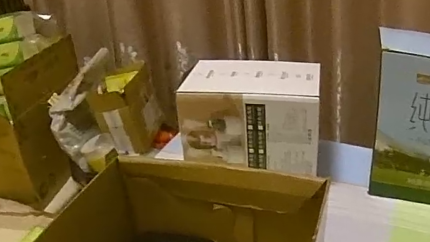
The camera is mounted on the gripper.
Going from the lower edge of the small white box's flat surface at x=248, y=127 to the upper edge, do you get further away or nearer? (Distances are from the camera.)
nearer
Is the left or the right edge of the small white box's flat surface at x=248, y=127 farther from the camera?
the left edge
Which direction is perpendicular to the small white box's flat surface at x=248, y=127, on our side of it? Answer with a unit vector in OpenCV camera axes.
x=-0.21, y=0.41, z=-0.89
